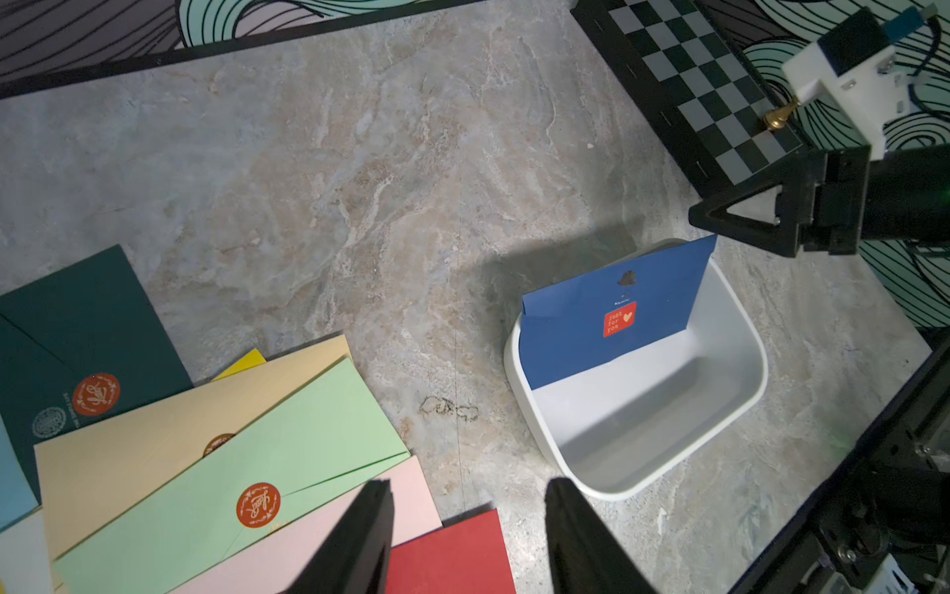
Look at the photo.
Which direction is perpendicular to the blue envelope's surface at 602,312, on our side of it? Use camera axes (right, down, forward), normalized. x=0.38, y=0.47, z=-0.79
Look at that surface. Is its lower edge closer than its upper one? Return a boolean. False
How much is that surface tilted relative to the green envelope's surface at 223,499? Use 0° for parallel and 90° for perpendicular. 45°
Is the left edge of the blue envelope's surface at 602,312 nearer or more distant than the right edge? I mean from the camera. Nearer
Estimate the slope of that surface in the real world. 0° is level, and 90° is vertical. 47°
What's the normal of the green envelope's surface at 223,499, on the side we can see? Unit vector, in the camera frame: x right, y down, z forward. x=0.19, y=-0.24, z=-0.95
